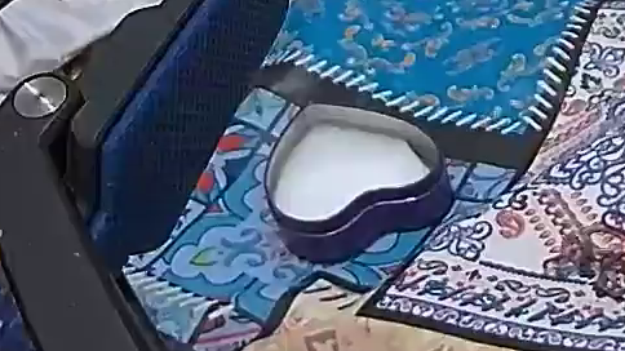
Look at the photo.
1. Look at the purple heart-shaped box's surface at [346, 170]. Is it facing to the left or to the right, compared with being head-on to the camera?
left
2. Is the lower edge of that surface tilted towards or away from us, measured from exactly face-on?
towards
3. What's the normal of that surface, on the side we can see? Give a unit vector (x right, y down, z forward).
(-0.16, -0.76, -0.63)
